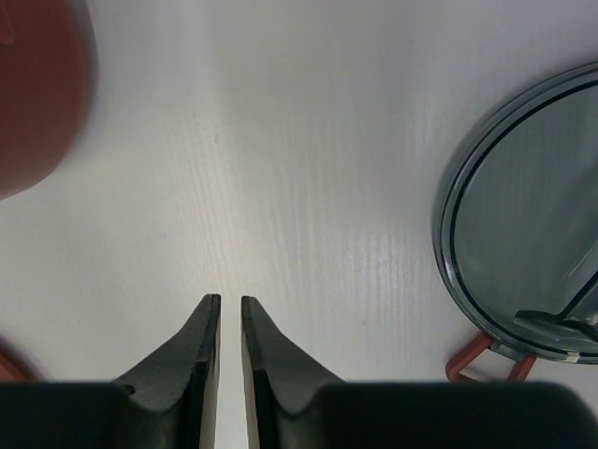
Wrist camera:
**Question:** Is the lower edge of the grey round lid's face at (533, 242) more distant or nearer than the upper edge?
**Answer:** More distant

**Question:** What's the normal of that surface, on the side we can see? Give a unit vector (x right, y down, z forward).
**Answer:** [-0.07, 0.24, -0.97]

